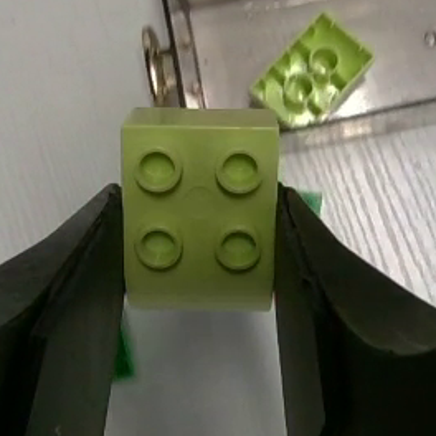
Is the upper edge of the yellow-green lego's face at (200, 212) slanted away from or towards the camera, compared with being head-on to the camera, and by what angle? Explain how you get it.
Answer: Normal (right, down, forward): (-0.04, 0.32, -0.95)
Result: 18 degrees towards the camera.
